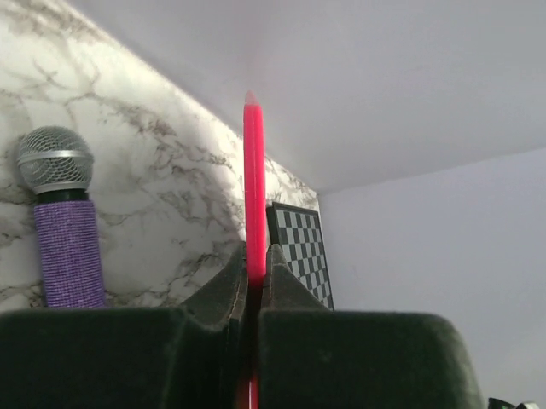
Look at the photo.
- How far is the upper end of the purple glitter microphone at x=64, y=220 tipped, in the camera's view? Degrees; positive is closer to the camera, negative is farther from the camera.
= 1
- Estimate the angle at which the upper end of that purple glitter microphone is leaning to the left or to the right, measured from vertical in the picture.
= 8 degrees to the left
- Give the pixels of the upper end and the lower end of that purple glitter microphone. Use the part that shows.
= x=52, y=126 and x=77, y=313
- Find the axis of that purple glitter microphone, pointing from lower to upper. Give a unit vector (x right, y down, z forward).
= x=-0.11, y=-0.99, z=-0.03
